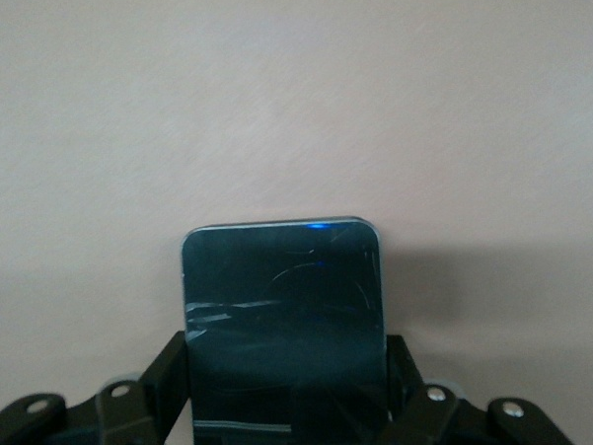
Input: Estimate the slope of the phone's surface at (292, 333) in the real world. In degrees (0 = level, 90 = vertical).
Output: 2 deg
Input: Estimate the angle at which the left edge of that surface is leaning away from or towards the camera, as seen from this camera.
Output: away by 7 deg
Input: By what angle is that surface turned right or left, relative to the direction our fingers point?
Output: left by 4 deg
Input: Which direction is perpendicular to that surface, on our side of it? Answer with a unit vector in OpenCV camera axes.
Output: x=-0.12, y=0.00, z=-0.99
